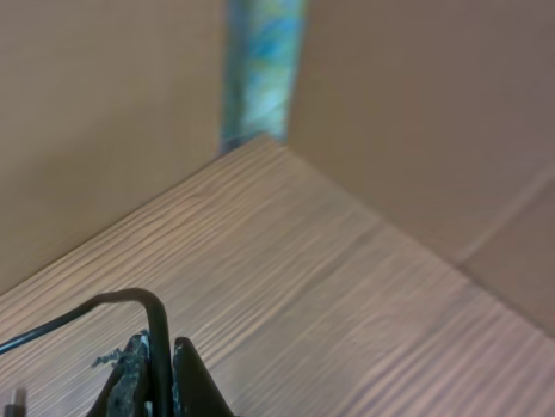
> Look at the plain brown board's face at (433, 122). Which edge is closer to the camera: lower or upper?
upper
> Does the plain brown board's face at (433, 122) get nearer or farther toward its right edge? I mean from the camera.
nearer
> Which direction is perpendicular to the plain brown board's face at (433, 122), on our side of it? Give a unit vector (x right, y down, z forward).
x=-0.69, y=0.52, z=-0.50
